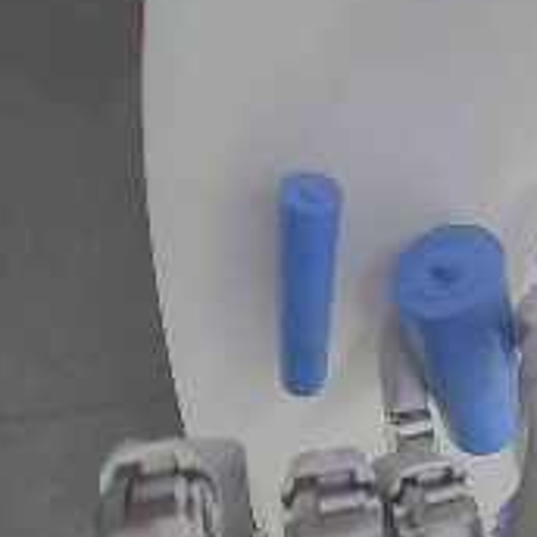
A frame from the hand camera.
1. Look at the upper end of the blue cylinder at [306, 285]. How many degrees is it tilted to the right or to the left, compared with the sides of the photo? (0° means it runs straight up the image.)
3° right
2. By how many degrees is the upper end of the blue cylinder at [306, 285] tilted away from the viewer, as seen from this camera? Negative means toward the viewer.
-39
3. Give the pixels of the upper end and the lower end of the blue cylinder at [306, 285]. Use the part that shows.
[315, 175] and [303, 395]
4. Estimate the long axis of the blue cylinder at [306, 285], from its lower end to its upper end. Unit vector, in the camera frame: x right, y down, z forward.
x=-0.01, y=-0.81, z=-0.58
